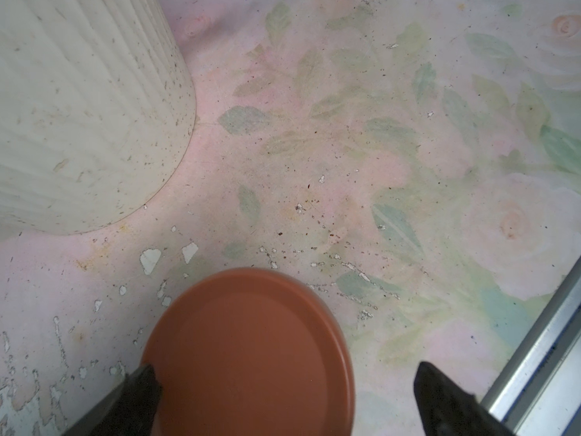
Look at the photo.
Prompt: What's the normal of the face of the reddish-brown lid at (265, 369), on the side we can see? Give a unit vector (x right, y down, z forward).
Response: [-0.04, -0.22, -0.98]

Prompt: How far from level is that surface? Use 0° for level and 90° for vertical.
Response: 3°

